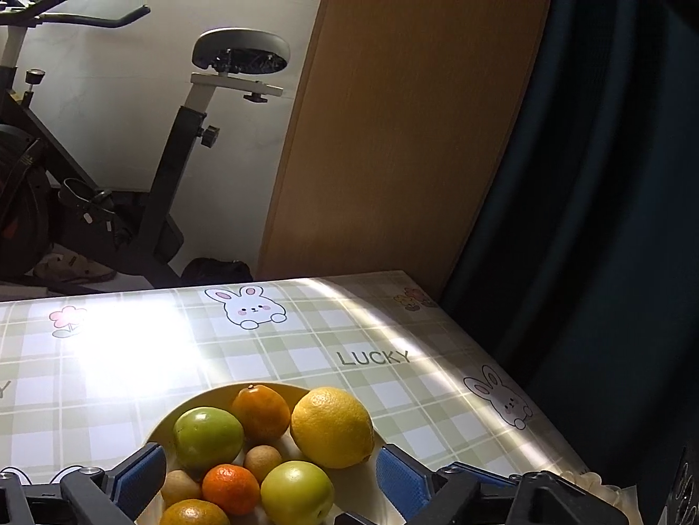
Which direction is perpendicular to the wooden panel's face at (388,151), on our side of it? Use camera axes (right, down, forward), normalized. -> x=0.05, y=0.45, z=-0.89
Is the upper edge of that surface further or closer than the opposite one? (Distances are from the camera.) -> Closer
